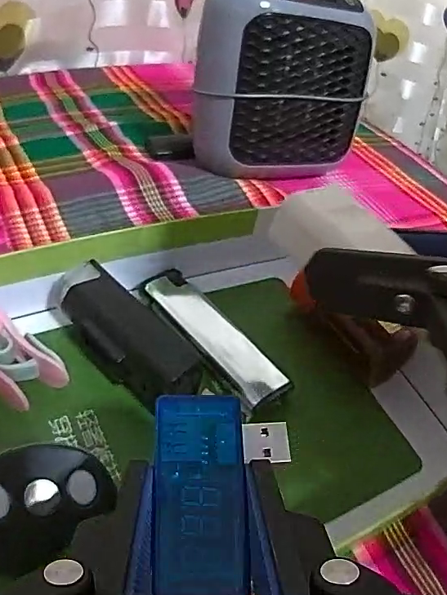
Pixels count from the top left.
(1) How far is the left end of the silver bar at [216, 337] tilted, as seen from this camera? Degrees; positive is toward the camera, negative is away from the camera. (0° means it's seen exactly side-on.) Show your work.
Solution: Ends: left [153, 275]; right [278, 400]
Axis, right to left (right, down, forward): [-0.65, -0.61, 0.46]
Result: -26
